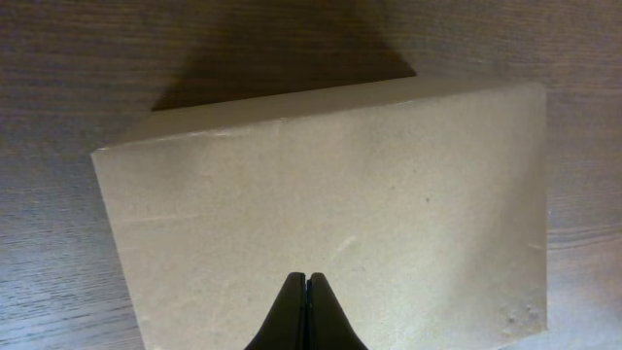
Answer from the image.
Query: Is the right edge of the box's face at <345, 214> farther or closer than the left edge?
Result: Farther.
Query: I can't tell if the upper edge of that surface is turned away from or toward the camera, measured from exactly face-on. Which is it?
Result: Toward.
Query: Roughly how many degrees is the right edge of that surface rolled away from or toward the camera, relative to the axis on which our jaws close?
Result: Away by 13°.
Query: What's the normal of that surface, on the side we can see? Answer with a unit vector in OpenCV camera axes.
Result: x=0.22, y=0.16, z=-0.96
